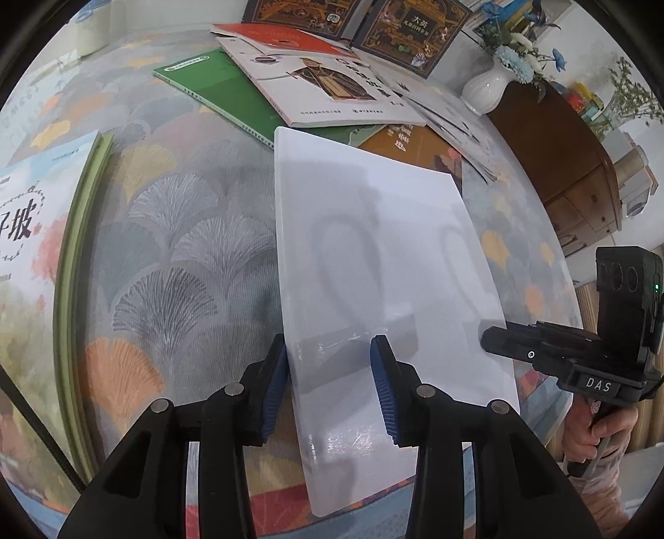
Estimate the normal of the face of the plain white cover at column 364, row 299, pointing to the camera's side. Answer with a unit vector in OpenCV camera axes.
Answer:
[0.38, -0.33, -0.86]
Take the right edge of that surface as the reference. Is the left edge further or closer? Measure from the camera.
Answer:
Closer.
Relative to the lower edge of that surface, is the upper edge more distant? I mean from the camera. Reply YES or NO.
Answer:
YES
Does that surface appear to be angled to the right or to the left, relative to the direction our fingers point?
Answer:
Right.
